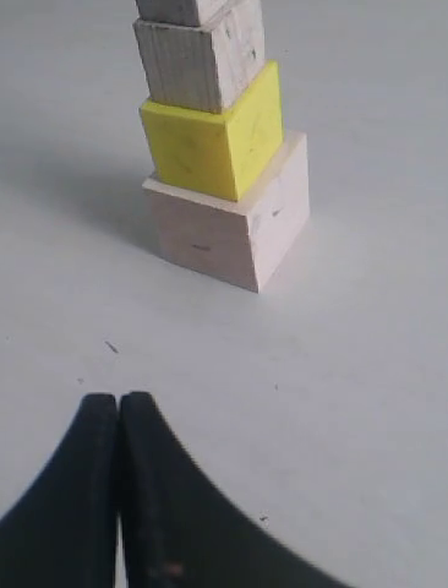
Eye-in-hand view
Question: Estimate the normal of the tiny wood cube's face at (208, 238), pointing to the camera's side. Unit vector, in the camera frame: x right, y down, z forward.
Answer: (-0.49, 0.74, -0.46)

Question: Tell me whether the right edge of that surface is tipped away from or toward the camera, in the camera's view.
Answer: Toward

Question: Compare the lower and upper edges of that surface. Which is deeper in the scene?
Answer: Lower

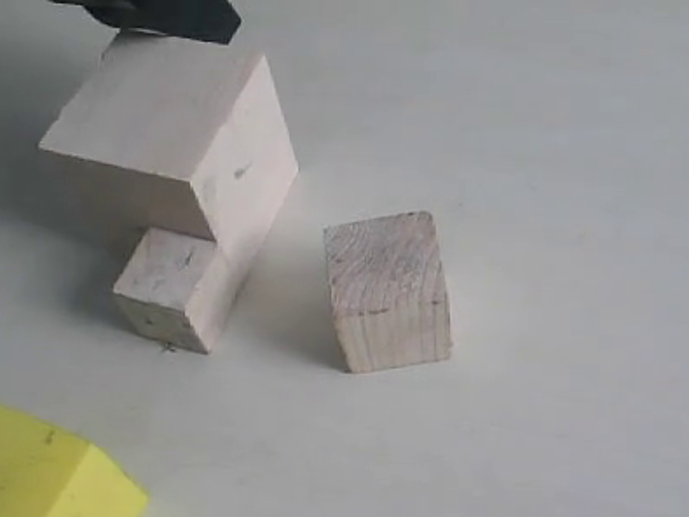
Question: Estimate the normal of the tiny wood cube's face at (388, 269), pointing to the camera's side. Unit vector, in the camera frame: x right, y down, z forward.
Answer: (-0.17, -0.59, -0.79)

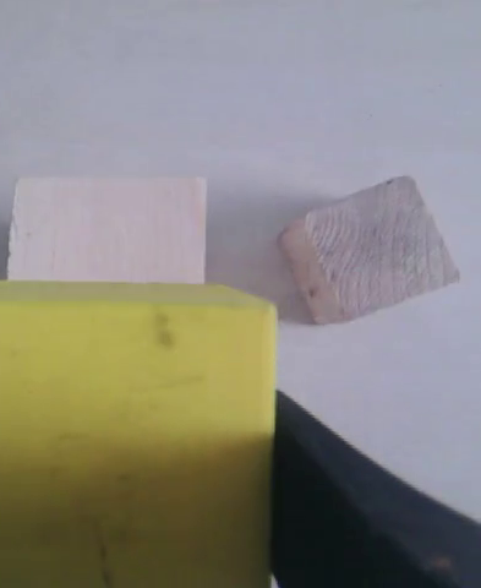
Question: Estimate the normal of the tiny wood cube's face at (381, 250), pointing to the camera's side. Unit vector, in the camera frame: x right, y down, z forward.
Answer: (0.11, -0.10, -0.99)

